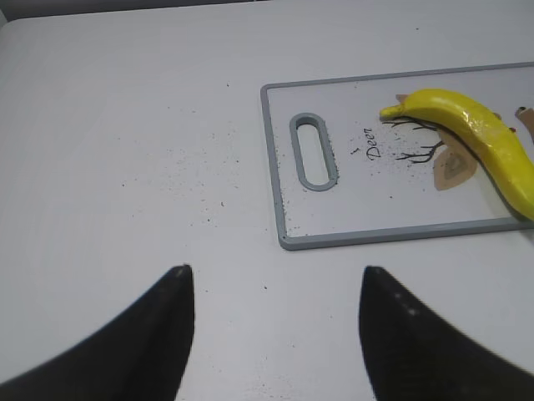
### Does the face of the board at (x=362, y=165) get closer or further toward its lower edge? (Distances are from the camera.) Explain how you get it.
Normal (right, down, forward): x=-0.03, y=-0.58, z=-0.82
Result: closer

